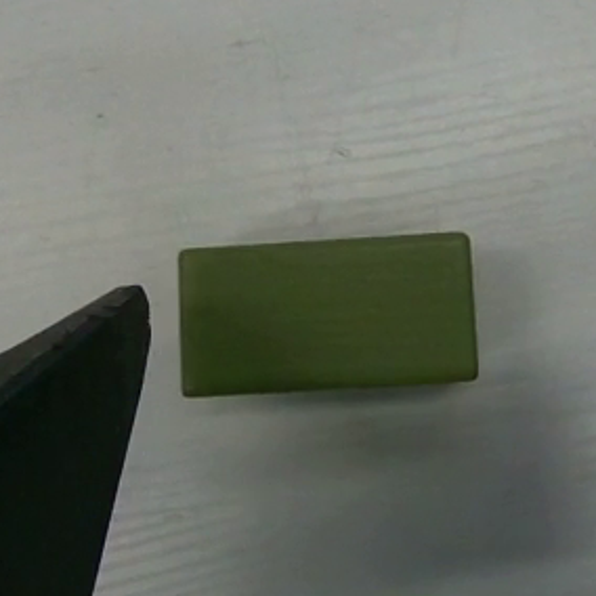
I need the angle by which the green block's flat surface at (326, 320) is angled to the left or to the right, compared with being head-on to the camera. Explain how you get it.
Normal (right, down, forward): x=-0.15, y=-0.04, z=-0.99
Result: 6 degrees left
